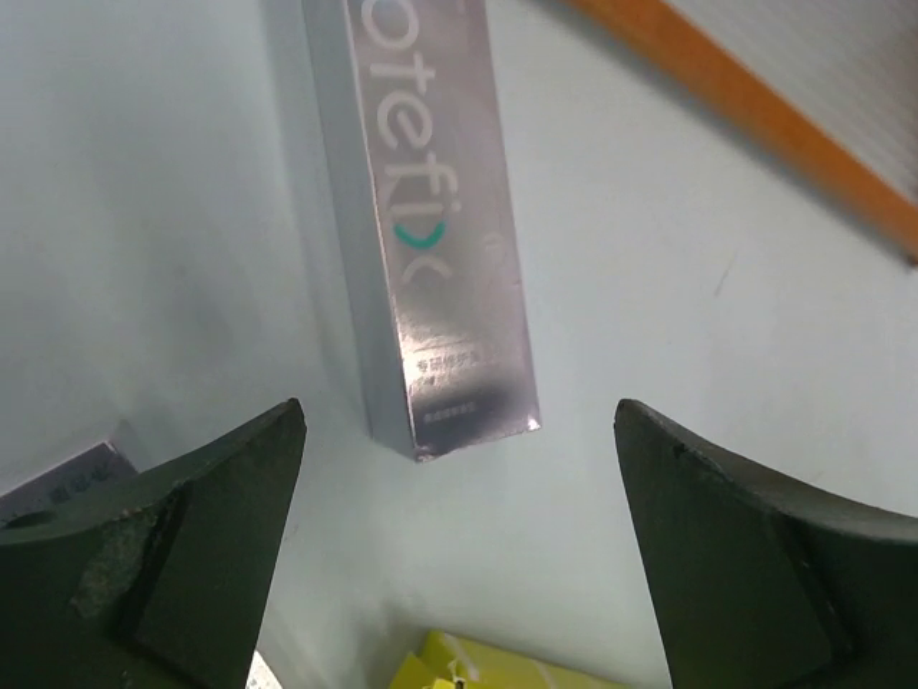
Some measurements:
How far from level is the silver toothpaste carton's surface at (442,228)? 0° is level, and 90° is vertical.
2 degrees.
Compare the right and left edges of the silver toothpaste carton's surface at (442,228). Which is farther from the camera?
Right.
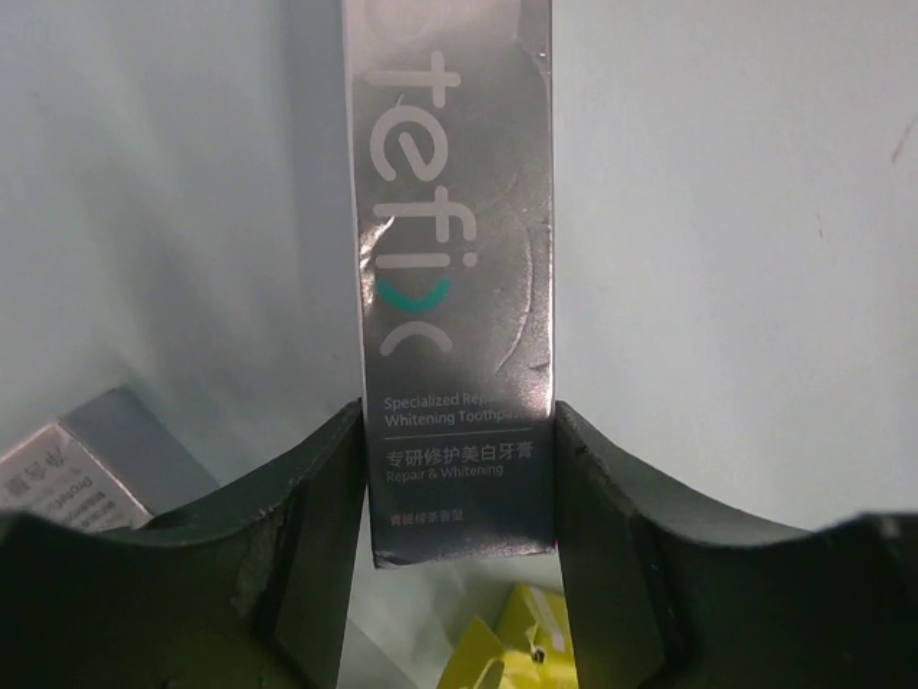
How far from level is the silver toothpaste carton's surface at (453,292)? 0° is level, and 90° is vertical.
8 degrees.
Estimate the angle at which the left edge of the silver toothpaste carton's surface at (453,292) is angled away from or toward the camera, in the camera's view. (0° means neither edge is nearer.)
4 degrees toward.
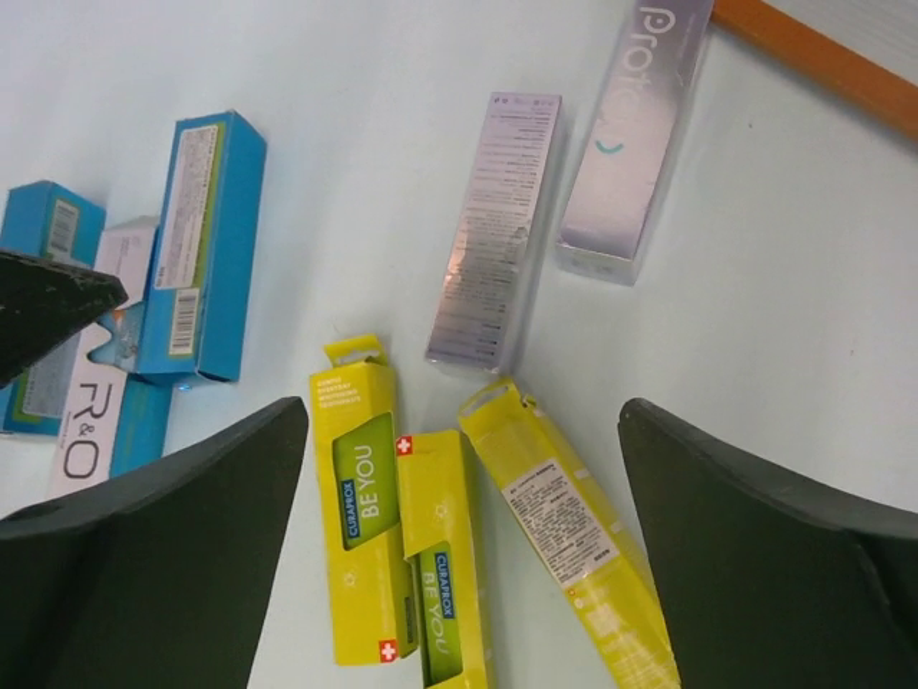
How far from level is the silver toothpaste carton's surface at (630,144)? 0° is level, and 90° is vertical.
0 degrees.
